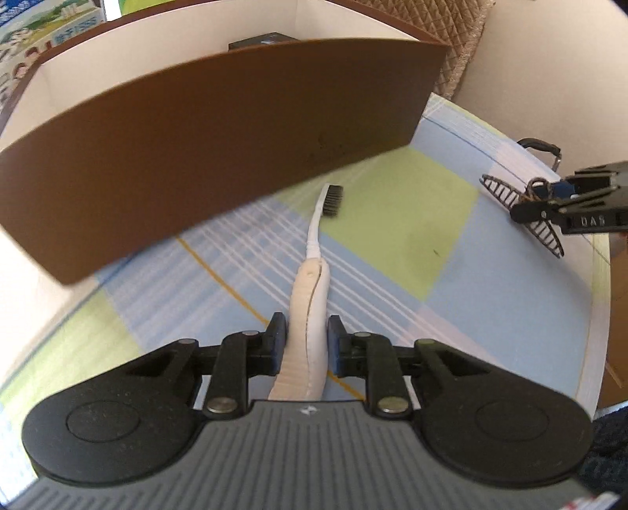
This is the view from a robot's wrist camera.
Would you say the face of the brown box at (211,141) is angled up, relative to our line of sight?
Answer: no
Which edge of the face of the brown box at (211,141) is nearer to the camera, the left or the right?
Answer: left
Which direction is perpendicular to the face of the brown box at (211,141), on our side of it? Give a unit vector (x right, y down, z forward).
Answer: (0.53, 0.76, -0.37)
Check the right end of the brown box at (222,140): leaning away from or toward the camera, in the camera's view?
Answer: away
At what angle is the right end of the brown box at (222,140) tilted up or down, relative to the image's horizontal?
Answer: 22 degrees up
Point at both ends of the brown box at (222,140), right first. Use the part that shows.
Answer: (455,79) and (17,260)
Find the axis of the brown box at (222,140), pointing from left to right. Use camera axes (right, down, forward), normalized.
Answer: (0.84, -0.45, 0.29)
